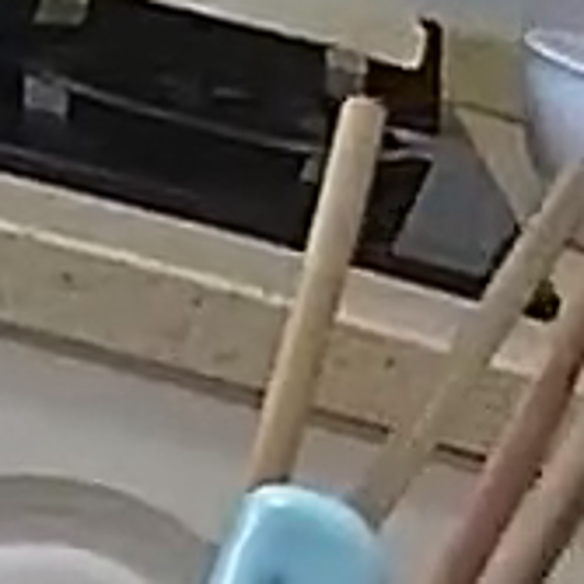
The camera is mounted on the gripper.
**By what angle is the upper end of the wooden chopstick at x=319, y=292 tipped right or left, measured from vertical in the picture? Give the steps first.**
Ends: upper x=368, y=88; lower x=263, y=494
Result: 15 deg right

